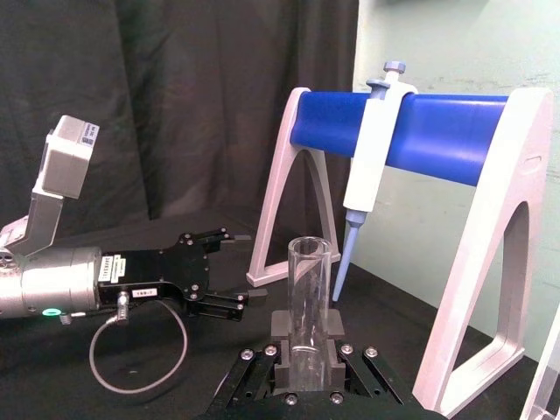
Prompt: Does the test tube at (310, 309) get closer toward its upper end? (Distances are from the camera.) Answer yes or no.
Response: yes

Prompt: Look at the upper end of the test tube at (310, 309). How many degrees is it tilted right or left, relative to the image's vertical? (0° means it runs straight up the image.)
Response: 1° right

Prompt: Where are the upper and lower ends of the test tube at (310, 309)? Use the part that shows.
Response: (310, 236) and (309, 391)

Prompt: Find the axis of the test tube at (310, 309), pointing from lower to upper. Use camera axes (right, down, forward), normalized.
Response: (-0.02, -0.96, -0.28)

